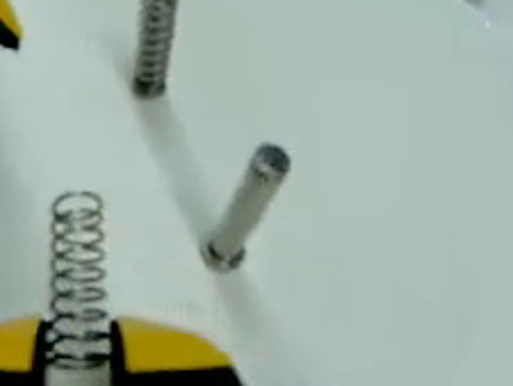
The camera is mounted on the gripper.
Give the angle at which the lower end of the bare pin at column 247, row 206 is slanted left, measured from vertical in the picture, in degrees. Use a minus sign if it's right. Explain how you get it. Ends: lower column 213, row 266; upper column 278, row 145
Result: 28
